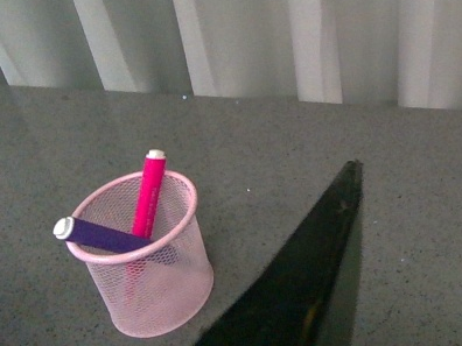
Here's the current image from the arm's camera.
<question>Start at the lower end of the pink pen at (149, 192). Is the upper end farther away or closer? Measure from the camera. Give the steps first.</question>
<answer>Ends: upper (158, 149); lower (139, 237)
Axis, lower to upper (right, down, forward): (0.16, -0.97, -0.19)
Result: Closer</answer>
